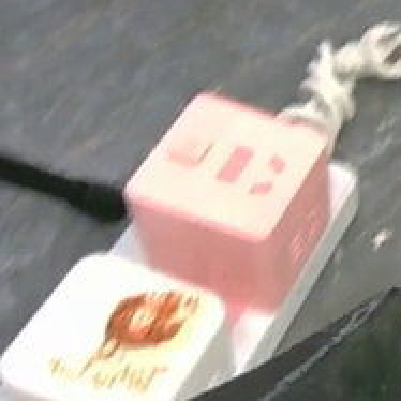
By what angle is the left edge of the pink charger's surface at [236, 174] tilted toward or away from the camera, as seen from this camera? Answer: Away from the camera by 6°.
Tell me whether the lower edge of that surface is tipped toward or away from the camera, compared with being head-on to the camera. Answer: Toward the camera.
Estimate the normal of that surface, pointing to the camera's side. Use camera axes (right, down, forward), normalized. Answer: [-0.11, -0.59, -0.80]
